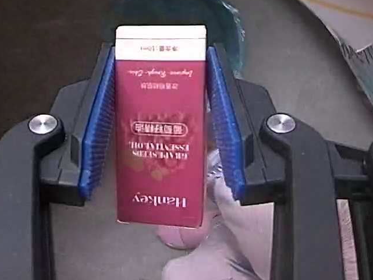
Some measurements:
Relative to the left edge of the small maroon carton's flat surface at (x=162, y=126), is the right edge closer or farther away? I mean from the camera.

closer

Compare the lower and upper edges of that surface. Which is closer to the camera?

the upper edge

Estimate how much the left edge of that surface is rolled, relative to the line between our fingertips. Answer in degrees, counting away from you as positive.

10

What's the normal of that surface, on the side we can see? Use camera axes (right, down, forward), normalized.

(-0.11, 0.19, -0.98)

